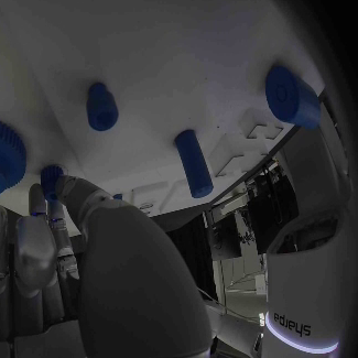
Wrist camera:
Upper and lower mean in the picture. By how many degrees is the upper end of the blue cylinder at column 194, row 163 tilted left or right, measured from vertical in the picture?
Left by 18°
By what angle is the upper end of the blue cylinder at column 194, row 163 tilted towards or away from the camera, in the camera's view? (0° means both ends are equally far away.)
Away from the camera by 20°
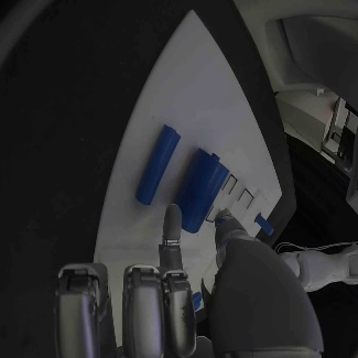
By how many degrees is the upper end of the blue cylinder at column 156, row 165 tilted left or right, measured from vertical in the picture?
Right by 23°
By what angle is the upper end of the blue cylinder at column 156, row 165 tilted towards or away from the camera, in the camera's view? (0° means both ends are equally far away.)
Towards the camera by 6°
